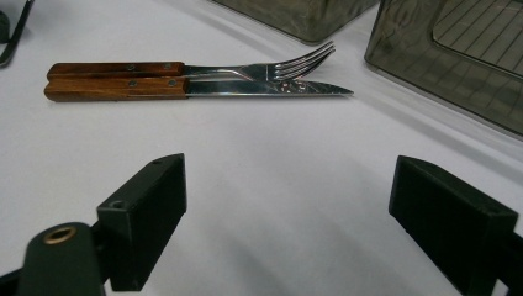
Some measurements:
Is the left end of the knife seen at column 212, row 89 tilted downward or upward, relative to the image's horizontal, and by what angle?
0°.
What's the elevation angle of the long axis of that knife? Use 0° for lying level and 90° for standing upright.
2°.
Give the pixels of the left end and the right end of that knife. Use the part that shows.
column 44, row 89 and column 352, row 89
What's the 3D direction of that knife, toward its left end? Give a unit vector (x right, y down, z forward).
(-1.00, -0.01, 0.03)
